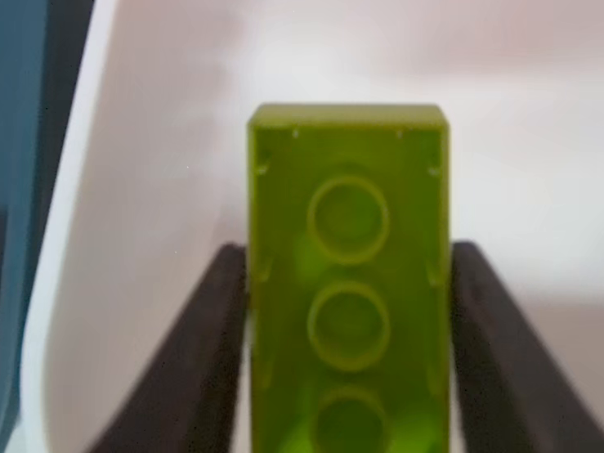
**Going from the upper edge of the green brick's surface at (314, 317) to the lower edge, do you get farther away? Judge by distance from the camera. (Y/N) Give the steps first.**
Normal (right, down, forward): [-0.08, 0.35, -0.93]
Result: Y

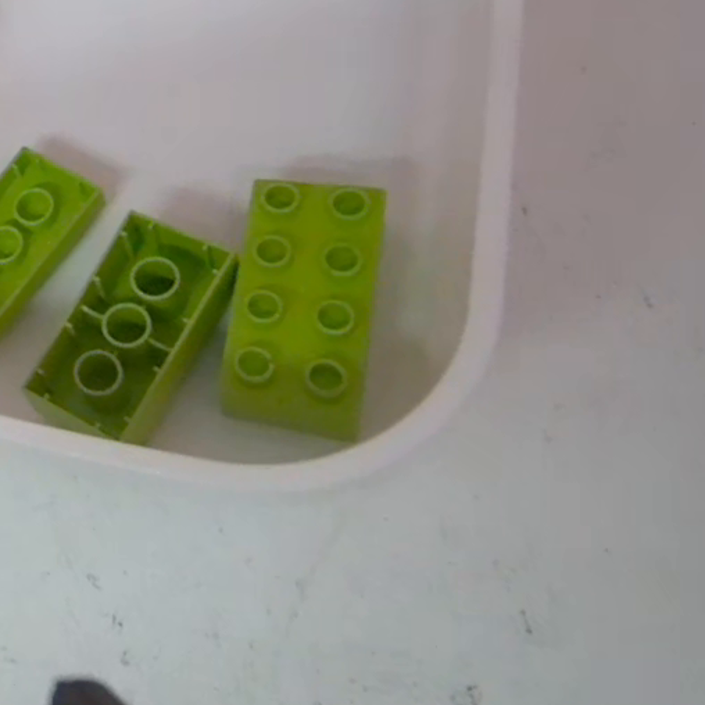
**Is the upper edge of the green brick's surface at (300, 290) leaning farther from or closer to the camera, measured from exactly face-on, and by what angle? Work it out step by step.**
Normal (right, down, forward): [0.03, -0.33, -0.94]
Result: Farther by 22°.

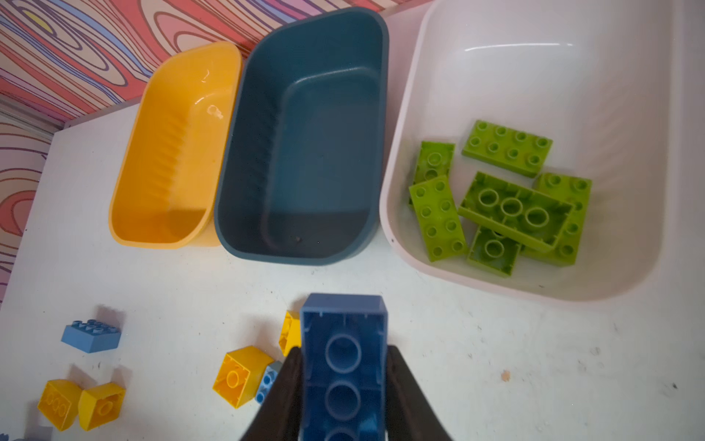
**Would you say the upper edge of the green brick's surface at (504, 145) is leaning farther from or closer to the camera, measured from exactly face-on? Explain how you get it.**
Normal (right, down, forward): [-0.27, -0.24, -0.93]
Result: Farther.

